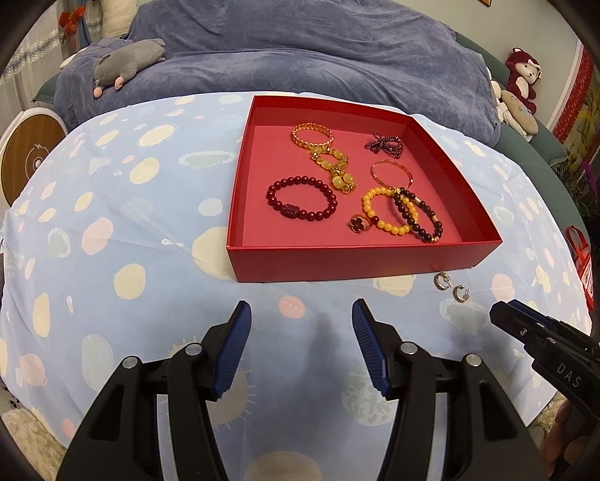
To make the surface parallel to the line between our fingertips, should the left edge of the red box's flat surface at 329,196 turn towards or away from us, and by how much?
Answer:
turn it 5 degrees away from us
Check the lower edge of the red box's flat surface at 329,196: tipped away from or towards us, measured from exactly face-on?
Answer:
towards
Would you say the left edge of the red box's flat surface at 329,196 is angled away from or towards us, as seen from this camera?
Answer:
towards
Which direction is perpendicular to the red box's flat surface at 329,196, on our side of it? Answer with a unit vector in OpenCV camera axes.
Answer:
x=0.11, y=-0.56, z=-0.82
